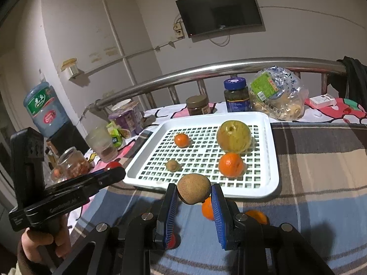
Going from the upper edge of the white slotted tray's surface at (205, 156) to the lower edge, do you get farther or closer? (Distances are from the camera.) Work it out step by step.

Normal (right, down, forward): x=-0.31, y=-0.80, z=-0.52
Result: Closer

